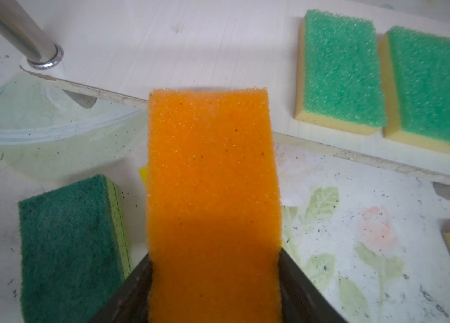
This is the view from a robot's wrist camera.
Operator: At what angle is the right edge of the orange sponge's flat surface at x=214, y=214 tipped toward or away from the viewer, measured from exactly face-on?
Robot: 3° away
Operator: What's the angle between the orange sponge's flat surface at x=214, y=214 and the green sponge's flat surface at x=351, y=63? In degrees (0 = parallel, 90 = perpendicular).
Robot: 5°
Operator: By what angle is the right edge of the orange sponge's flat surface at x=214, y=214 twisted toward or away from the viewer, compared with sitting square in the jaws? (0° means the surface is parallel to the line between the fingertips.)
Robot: 3° away
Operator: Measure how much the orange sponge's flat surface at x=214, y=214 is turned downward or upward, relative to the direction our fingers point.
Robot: 41° up
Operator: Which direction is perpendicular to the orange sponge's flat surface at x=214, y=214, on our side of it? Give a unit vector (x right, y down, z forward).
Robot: x=0.10, y=-0.23, z=-0.97
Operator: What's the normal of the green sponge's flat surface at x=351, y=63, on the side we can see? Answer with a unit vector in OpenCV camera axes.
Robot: x=0.10, y=-0.31, z=-0.95
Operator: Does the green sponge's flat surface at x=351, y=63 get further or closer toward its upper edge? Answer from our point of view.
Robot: further
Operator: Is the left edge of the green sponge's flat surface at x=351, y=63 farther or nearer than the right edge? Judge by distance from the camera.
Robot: nearer
